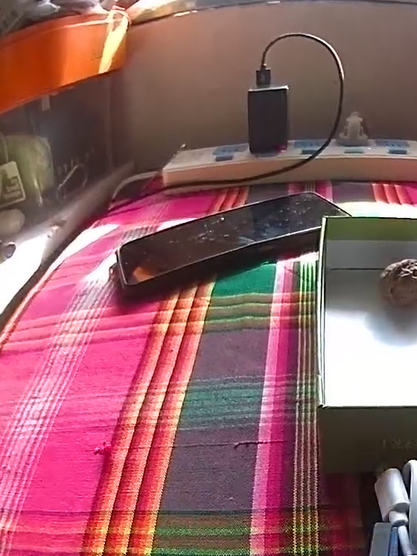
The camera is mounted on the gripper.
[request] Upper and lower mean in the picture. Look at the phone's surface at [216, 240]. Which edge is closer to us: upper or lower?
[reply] Lower
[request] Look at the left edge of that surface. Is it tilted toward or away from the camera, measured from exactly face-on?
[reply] Away
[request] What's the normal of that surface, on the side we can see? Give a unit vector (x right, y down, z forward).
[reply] (-0.18, -0.86, -0.48)
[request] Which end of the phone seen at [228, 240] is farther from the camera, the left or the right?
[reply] Right
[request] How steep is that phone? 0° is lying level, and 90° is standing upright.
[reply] 1 deg
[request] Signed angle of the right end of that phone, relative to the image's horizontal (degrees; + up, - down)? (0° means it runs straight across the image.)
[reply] 16
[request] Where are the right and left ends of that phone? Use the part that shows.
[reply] [342, 212] and [116, 279]
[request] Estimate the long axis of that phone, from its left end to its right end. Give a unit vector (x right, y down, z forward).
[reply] (0.94, -0.29, 0.19)
